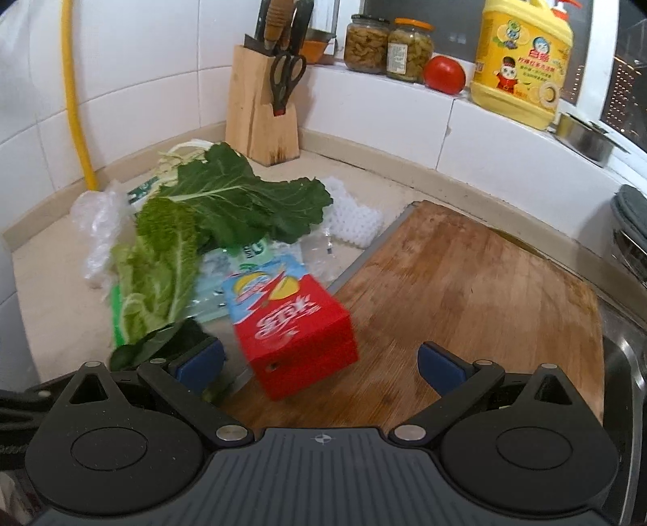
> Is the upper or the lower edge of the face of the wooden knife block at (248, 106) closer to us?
Upper.
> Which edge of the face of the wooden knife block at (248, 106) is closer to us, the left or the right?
Right.
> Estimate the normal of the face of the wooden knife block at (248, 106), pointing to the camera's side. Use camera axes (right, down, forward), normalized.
(-0.71, 0.43, -0.56)
